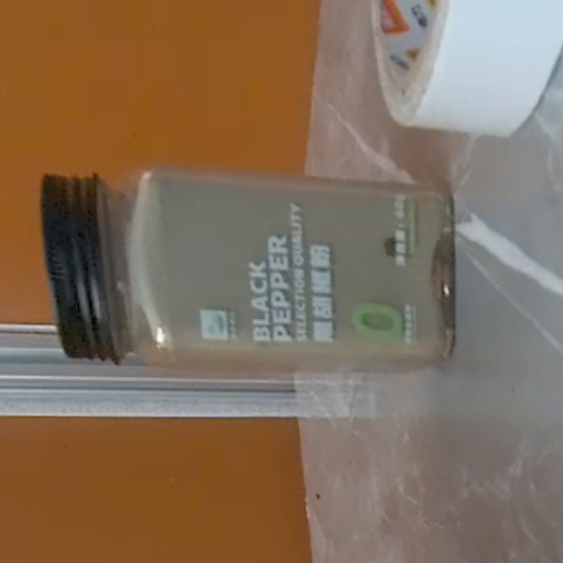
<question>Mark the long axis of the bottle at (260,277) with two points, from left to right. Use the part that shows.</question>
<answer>(48,270) and (454,283)</answer>
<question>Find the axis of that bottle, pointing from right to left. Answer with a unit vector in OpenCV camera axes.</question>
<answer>x=-1.00, y=0.02, z=-0.07</answer>
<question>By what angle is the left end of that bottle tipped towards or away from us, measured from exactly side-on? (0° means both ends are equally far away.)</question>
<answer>towards us by 3 deg</answer>
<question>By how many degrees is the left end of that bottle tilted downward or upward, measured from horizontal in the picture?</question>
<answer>upward by 2 deg</answer>
